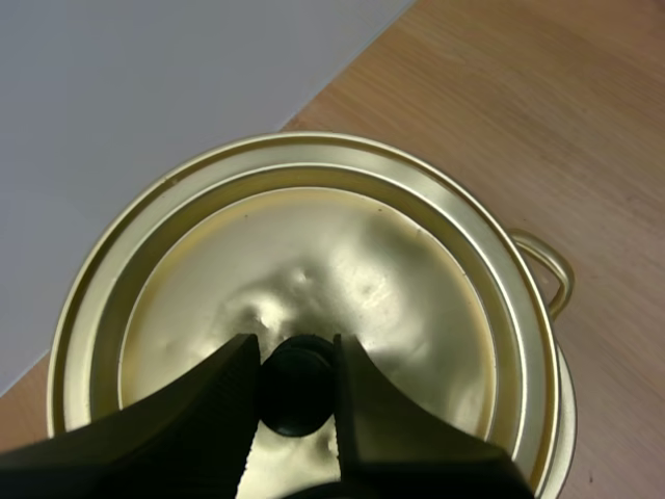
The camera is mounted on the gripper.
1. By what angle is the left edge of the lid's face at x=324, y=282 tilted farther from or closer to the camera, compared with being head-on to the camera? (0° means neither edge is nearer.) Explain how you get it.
Normal (right, down, forward): [-0.02, -0.09, -1.00]
Result: 2° farther.
